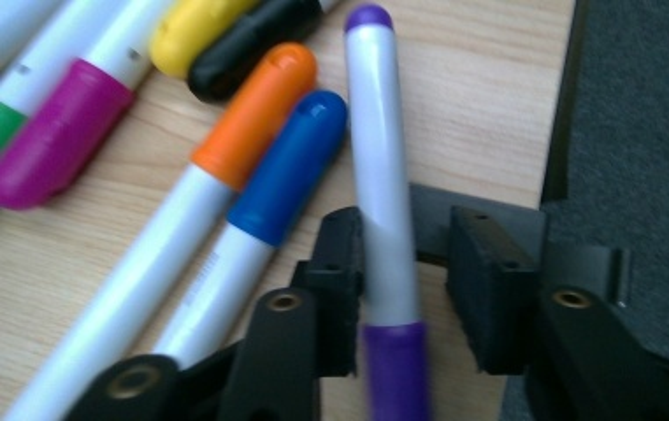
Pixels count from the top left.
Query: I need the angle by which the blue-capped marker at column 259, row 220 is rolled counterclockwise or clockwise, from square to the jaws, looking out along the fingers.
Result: 30 deg clockwise.
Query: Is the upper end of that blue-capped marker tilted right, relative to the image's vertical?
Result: Yep.
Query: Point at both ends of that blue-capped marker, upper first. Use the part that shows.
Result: column 333, row 92 and column 177, row 365
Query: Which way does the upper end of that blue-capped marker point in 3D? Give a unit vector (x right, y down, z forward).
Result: (0.47, -0.88, 0.10)
